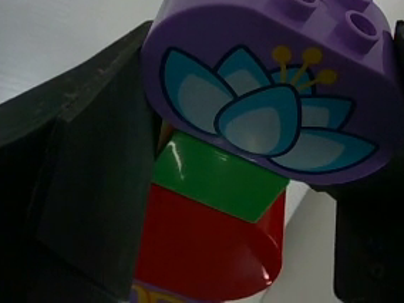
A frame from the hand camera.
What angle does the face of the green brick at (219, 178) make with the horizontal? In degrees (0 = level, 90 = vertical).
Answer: 50 deg.
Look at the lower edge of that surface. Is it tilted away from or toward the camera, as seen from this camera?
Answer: Away.
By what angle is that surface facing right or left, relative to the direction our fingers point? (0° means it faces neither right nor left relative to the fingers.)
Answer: 4 deg right.
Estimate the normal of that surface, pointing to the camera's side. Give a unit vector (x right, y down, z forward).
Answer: x=-0.08, y=0.71, z=-0.70
